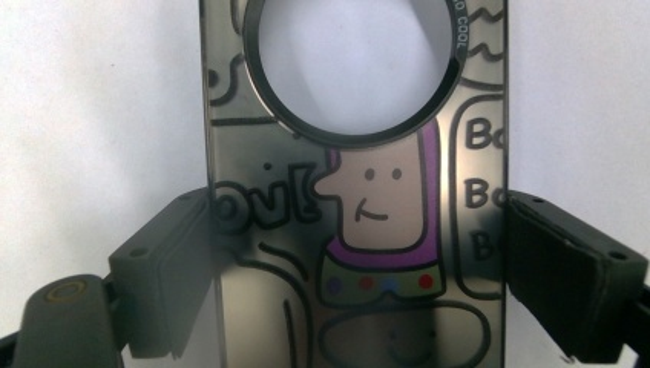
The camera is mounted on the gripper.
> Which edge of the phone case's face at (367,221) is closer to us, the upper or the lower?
Upper.
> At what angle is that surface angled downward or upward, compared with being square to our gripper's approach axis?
Up by 12 deg.
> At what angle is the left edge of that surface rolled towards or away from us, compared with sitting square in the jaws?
Away by 3 deg.
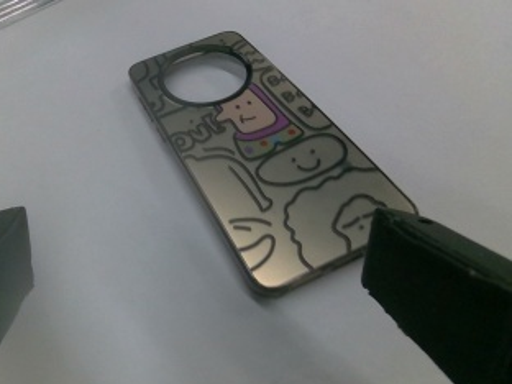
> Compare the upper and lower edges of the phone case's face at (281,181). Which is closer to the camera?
Lower.
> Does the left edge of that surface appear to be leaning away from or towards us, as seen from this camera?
Towards.
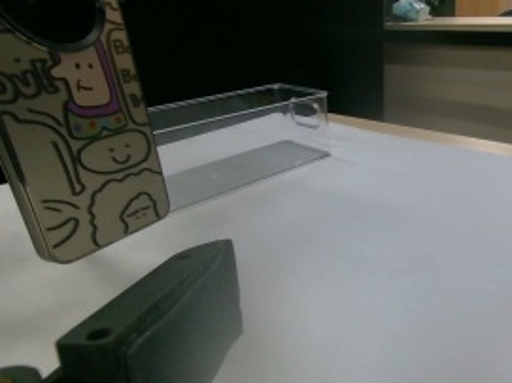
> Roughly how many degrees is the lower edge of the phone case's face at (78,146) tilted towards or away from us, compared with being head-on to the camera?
Away by 2 deg.
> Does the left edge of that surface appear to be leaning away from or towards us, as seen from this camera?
Towards.
